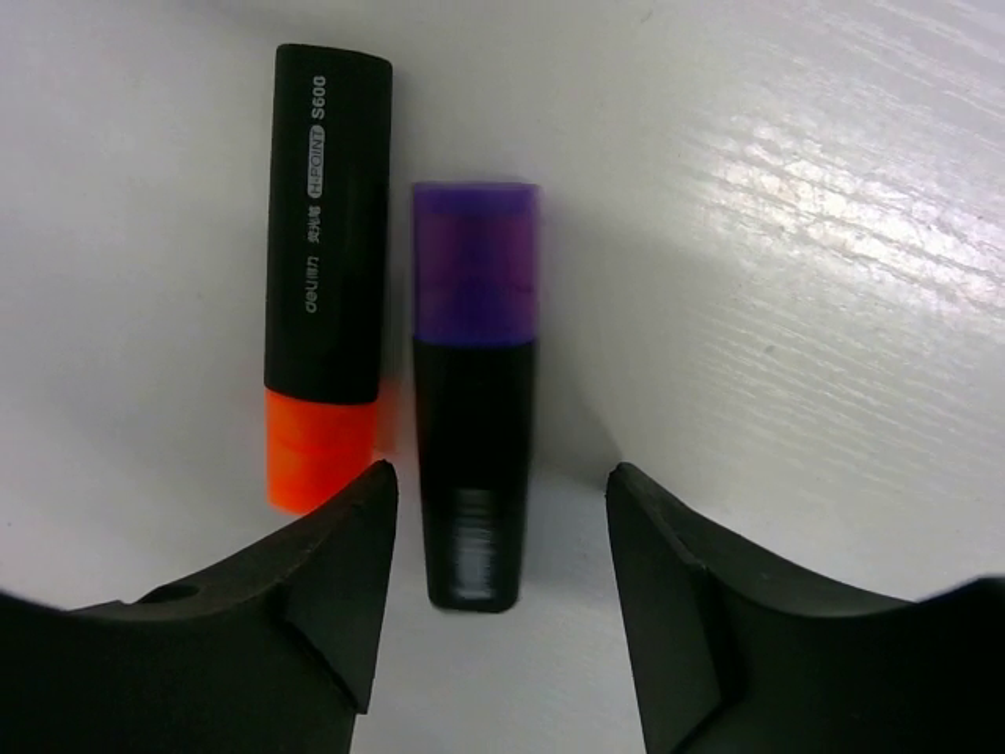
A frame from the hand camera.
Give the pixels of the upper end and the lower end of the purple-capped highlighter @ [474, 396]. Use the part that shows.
[470, 182] and [478, 612]
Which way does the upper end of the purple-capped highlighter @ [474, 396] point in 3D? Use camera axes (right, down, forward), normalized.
(0.00, -0.95, -0.30)
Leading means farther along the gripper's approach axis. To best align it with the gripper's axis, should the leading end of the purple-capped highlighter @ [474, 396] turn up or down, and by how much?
Turn it down by 59 deg.
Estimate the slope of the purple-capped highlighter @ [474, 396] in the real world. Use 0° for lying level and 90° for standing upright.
2 deg.
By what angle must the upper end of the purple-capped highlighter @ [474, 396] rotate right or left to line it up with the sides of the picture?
Turn it right by 1 deg.
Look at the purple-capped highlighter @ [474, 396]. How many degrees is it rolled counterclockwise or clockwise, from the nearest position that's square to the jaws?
0 deg.
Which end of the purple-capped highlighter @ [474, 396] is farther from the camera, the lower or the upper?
Lower.
